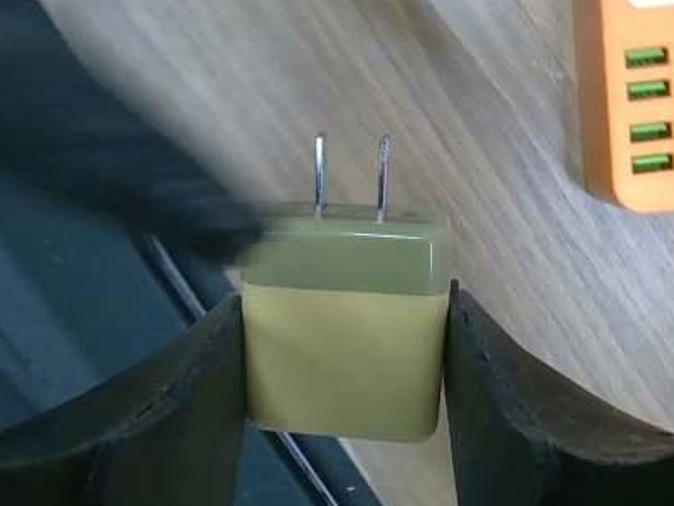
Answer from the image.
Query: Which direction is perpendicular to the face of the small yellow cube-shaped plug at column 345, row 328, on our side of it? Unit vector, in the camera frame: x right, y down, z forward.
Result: [-0.18, 0.18, -0.97]
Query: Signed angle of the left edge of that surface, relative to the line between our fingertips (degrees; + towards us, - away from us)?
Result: -7
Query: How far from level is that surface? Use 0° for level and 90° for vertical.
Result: 5 degrees
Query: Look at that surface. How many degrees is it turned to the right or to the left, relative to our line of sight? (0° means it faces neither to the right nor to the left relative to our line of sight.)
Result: 10 degrees left
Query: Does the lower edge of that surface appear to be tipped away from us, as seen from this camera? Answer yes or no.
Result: yes
